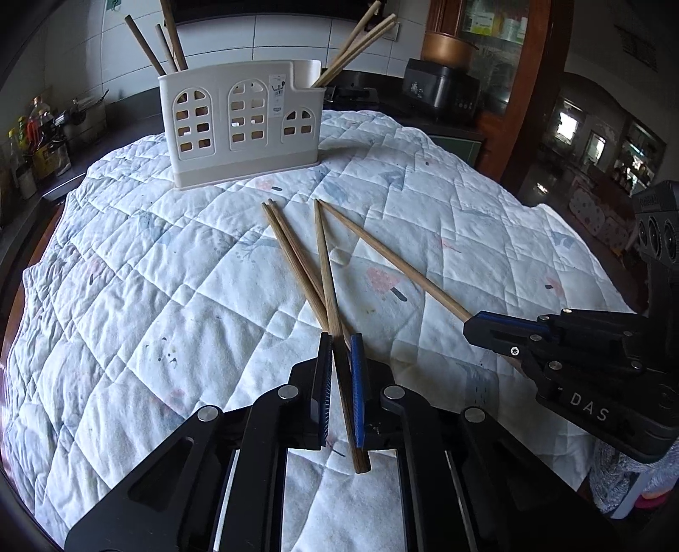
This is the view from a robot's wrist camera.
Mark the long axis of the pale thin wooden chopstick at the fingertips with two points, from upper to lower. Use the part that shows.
(x=316, y=200) and (x=359, y=473)
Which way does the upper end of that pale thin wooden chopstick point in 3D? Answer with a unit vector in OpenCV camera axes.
(-0.14, -0.74, 0.66)
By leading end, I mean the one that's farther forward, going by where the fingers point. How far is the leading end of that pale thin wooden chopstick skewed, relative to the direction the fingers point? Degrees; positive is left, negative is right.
10
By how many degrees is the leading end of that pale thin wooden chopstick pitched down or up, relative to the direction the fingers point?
32° up
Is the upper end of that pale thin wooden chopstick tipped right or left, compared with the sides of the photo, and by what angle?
9° left
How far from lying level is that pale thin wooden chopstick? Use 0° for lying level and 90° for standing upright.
0°
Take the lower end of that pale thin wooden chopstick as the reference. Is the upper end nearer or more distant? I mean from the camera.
More distant
